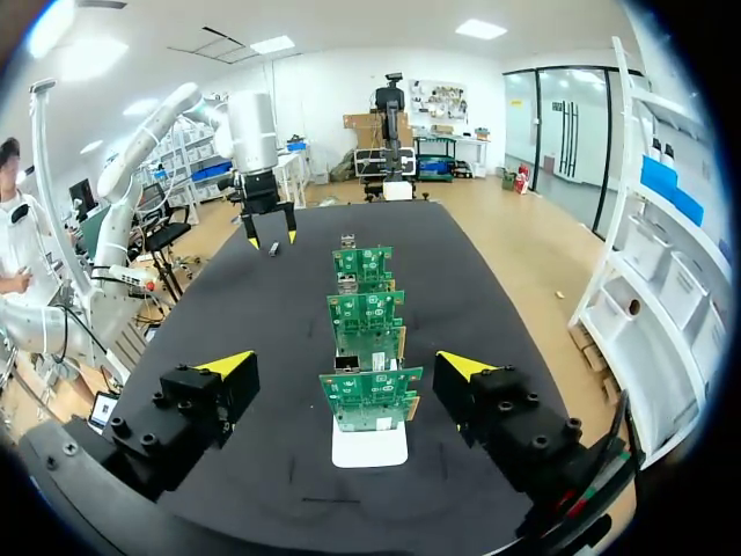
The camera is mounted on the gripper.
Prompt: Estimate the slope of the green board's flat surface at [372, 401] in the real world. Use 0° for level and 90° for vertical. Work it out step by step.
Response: Normal (right, down, forward): x=0.07, y=0.58, z=-0.81
Up: x=-0.06, y=-0.80, z=-0.59
Result: 90°

